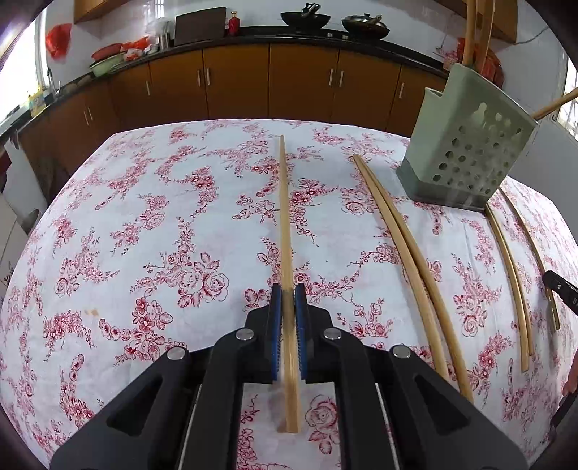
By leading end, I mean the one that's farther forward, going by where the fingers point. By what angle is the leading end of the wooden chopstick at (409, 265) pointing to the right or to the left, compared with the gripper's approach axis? 7° to the left
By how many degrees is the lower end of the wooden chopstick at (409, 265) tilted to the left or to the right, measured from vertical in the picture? 22° to the right
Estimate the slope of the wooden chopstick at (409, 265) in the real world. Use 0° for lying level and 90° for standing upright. 0°
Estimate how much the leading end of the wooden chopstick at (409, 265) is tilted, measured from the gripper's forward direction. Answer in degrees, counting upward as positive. 36
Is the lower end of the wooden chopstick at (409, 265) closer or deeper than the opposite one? closer
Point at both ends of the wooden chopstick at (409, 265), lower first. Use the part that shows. (444, 382) and (353, 155)
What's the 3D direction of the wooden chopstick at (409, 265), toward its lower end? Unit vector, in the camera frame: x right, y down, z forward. (0.10, 0.78, -0.61)
